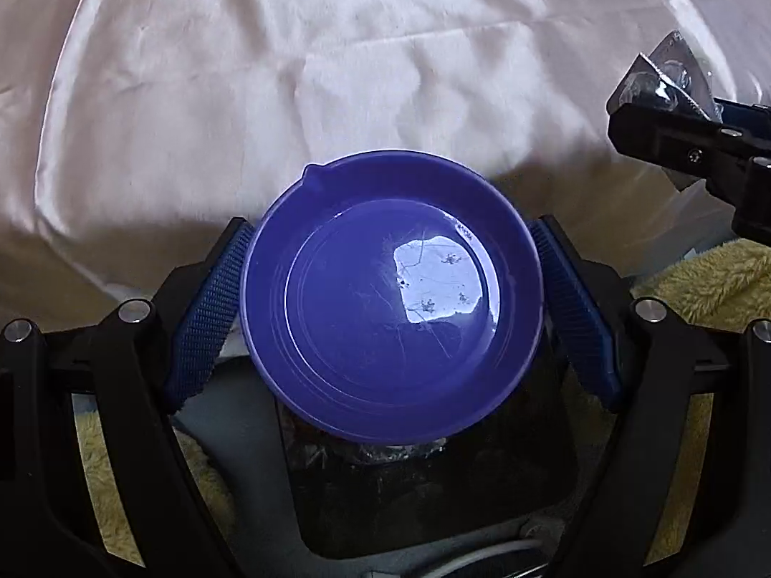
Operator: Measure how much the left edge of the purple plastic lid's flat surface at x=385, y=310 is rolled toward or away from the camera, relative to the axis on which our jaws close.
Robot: 0 degrees
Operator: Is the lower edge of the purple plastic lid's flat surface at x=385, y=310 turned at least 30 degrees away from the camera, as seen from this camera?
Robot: nope
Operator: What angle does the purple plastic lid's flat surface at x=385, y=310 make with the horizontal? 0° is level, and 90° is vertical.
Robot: 9 degrees
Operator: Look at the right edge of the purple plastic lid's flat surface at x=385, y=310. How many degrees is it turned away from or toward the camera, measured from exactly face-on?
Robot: 0 degrees
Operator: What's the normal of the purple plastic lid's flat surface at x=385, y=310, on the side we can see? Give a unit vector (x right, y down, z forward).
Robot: x=0.00, y=-0.28, z=-0.96
